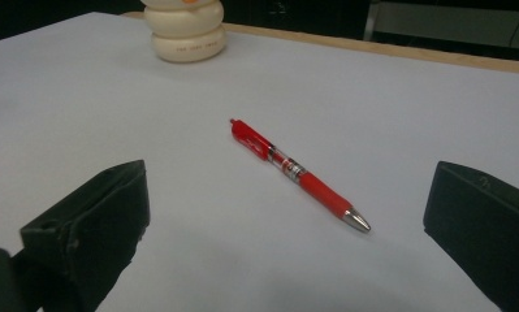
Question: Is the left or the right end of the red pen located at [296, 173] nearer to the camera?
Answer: the right end

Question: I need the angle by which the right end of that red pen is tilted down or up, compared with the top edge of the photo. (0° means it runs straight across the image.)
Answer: down by 37°

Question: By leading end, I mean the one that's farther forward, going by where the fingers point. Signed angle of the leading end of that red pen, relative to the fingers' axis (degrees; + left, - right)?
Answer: 40

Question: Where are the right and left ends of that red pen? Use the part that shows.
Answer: [370, 228] and [228, 123]

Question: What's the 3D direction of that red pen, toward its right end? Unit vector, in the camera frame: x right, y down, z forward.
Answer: [0.62, 0.49, -0.62]

